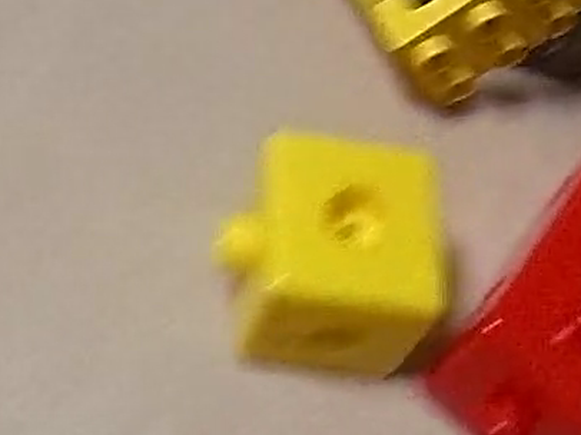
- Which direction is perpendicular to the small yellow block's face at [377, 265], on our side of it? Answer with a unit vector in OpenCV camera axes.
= (0.20, -0.46, -0.86)
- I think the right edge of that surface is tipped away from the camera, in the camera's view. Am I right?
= Yes.
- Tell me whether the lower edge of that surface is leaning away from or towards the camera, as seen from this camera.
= Towards the camera.
